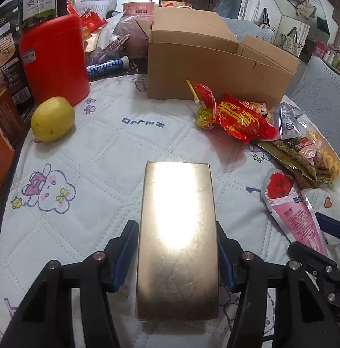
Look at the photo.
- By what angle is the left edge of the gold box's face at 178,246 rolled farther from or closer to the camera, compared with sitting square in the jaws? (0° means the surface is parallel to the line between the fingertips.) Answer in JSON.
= {"direction": "closer", "degrees": 1}
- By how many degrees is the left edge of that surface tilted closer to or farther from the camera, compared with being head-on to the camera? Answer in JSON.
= {"direction": "closer", "degrees": 4}
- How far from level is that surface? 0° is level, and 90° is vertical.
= 5°.
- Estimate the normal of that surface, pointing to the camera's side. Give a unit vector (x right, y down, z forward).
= [0.03, -0.51, -0.86]
